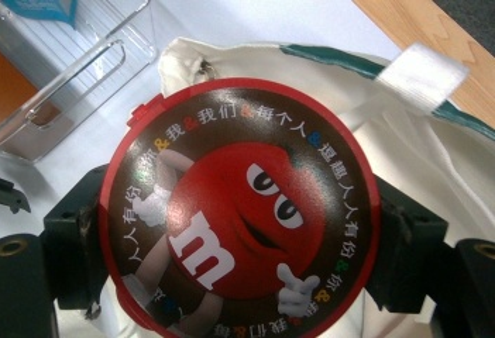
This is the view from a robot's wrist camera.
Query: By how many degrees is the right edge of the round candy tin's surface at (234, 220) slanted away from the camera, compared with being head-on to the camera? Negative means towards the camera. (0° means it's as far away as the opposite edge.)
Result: 6
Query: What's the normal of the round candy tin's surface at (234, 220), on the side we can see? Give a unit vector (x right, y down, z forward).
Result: (0.14, 0.06, -0.99)
